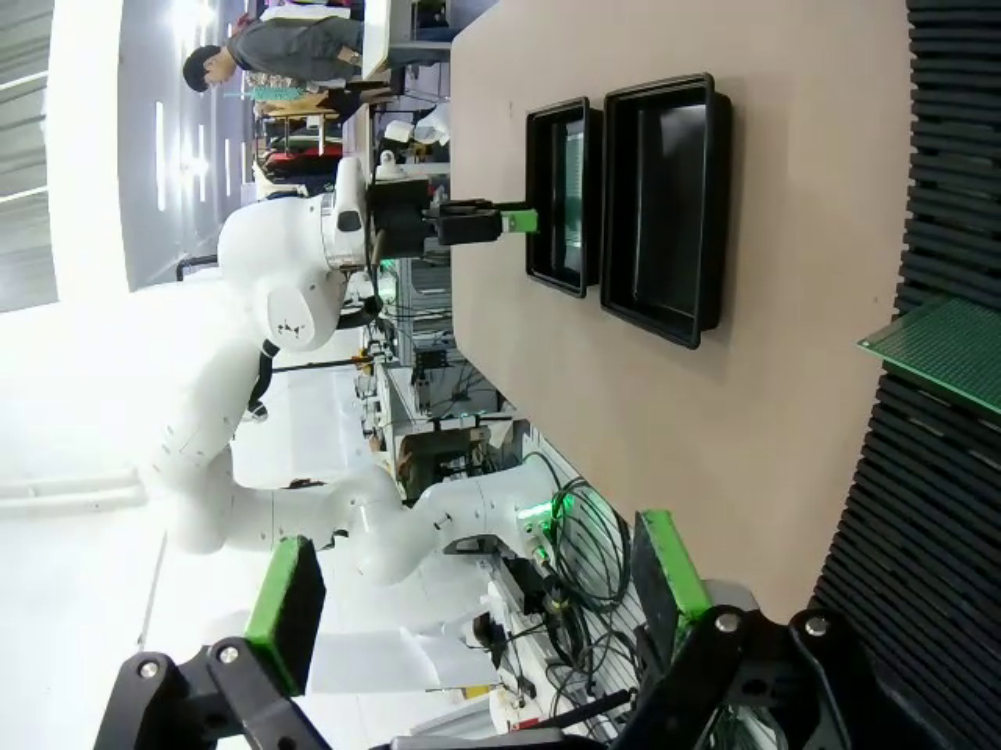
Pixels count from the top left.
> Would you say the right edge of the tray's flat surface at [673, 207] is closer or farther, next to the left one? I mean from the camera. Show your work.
Normal (right, down, forward): (-0.94, 0.11, -0.33)
Result: Closer
